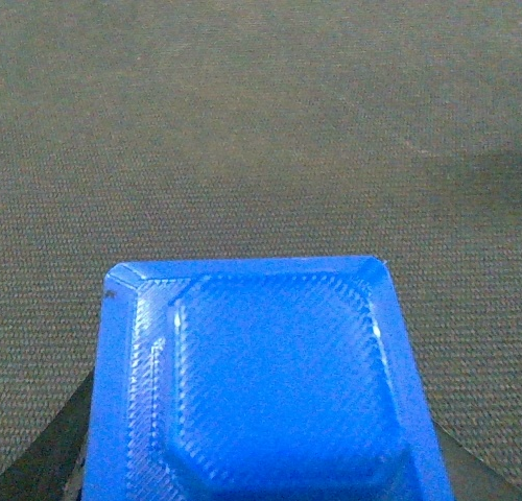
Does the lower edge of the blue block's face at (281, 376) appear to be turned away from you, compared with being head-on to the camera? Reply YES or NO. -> NO
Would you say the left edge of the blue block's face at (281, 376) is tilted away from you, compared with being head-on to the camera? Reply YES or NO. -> NO
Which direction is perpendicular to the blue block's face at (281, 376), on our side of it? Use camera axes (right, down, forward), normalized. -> [0.15, -0.49, -0.86]
